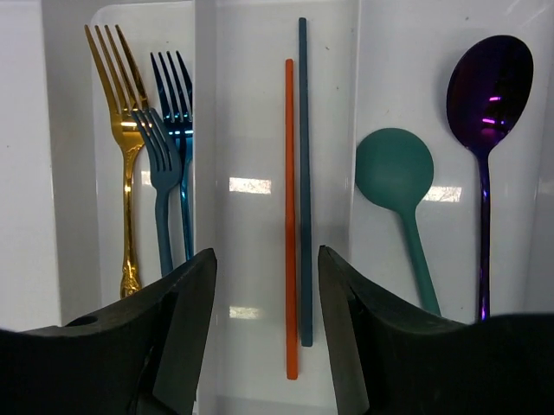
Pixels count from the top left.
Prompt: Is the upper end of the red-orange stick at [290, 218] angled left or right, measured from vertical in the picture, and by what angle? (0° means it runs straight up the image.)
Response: Left by 1°.

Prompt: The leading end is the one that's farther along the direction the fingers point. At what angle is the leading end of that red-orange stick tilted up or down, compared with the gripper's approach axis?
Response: Up by 45°.

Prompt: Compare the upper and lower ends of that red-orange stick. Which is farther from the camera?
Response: Lower.

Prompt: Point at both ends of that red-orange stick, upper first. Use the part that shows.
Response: [288, 59] and [292, 379]

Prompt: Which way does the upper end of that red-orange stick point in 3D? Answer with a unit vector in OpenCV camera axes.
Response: x=-0.02, y=-1.00, z=-0.09

